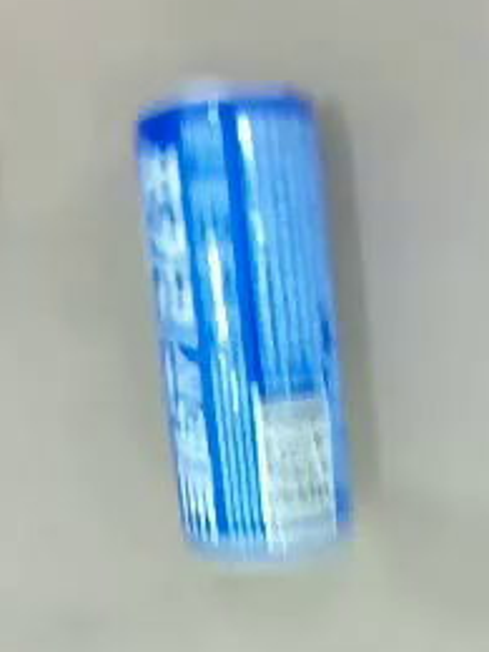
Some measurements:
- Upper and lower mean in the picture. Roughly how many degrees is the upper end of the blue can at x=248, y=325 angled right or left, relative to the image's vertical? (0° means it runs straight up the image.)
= 5 degrees left
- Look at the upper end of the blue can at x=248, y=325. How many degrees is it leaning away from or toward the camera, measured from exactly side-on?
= 6 degrees toward
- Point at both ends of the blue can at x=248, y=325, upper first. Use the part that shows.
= x=224, y=91 and x=269, y=558
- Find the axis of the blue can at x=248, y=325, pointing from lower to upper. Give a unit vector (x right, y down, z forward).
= [-0.10, -0.99, -0.10]
